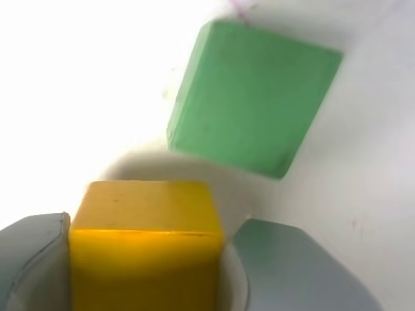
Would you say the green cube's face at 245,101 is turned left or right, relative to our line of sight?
Right
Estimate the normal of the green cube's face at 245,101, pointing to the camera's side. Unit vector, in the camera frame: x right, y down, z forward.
[0.10, 0.16, -0.98]
